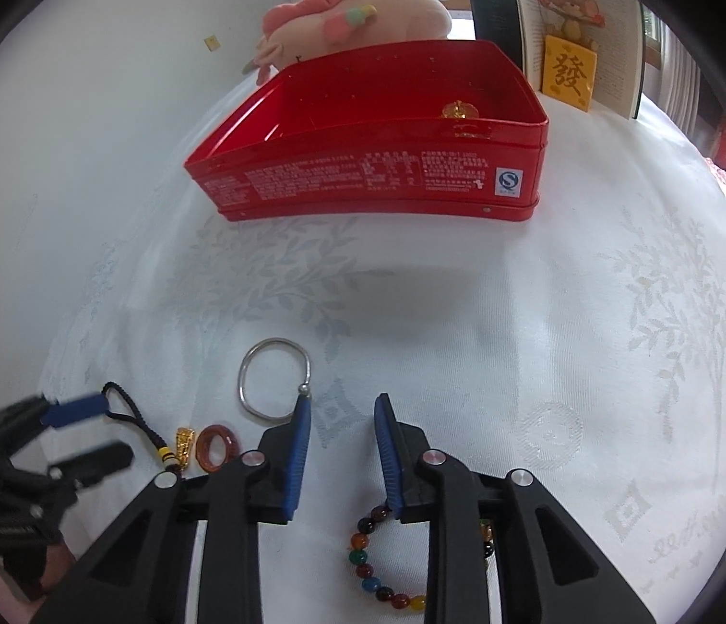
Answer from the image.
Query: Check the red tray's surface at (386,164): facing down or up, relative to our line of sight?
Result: Down.
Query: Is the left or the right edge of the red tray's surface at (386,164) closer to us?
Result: The right edge.
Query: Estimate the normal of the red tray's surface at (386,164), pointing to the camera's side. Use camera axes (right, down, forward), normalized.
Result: [-0.24, 0.88, -0.42]
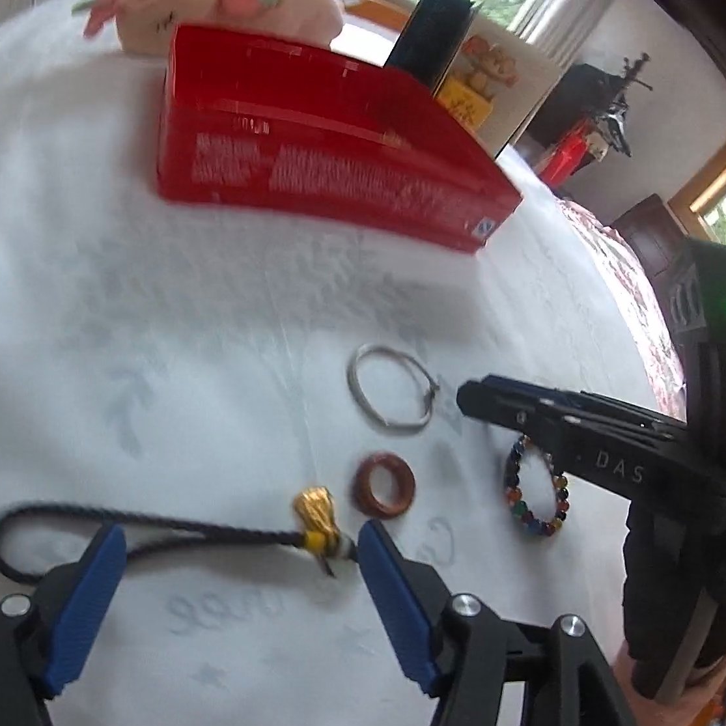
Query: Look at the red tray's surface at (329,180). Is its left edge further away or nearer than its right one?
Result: Nearer.
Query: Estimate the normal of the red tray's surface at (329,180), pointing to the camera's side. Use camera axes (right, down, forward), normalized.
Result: [0.23, 0.87, -0.44]
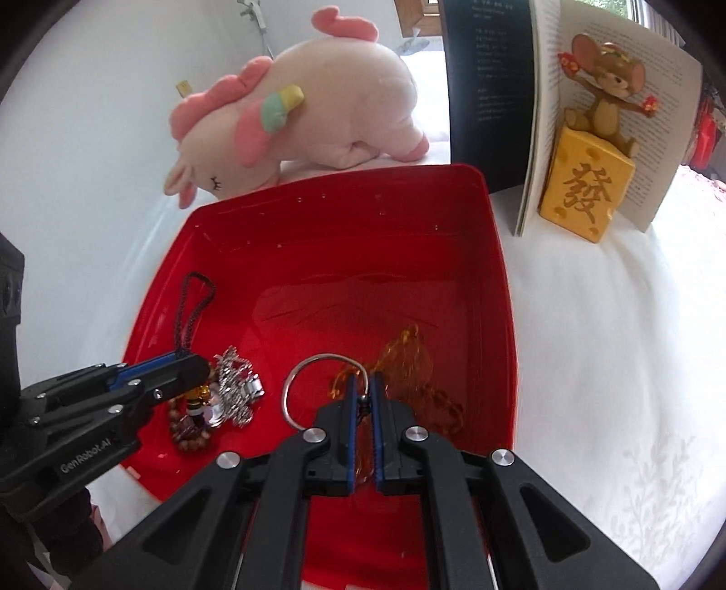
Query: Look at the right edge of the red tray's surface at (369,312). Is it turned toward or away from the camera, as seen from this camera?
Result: Toward the camera.
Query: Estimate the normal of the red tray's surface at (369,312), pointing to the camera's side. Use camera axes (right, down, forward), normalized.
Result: [-0.26, -0.50, -0.83]
